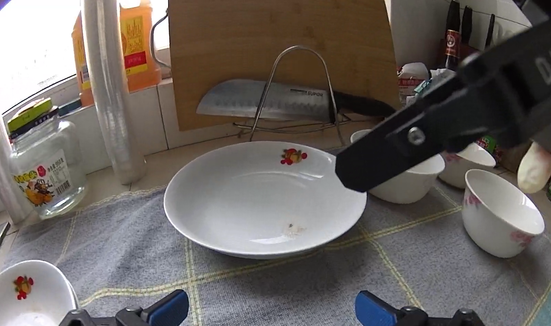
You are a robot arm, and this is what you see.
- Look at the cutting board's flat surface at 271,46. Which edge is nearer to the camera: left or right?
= left
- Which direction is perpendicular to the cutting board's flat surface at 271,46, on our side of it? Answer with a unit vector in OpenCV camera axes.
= [0.33, 0.11, -0.94]
